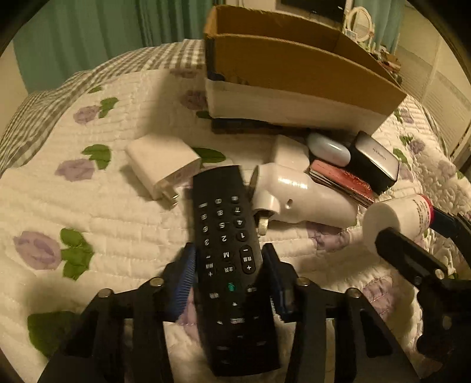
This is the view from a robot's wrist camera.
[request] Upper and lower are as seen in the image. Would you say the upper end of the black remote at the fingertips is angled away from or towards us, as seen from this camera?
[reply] Away
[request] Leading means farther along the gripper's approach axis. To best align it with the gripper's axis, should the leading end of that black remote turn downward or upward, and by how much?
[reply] Turn it 46 degrees down
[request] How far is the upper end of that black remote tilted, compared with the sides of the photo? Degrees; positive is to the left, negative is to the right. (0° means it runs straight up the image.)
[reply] 8
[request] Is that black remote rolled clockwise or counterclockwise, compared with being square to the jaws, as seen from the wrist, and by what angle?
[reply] 11 degrees CCW
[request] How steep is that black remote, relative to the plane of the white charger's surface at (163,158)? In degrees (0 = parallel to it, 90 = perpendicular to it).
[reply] 3 degrees
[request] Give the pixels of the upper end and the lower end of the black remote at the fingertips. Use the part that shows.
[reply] (214,167) and (245,375)
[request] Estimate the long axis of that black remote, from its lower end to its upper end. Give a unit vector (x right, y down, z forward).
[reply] (-0.16, -0.84, 0.52)
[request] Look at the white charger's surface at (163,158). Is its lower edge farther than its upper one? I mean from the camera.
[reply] No
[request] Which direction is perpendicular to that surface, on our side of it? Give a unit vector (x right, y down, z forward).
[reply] (0.30, -0.50, -0.81)
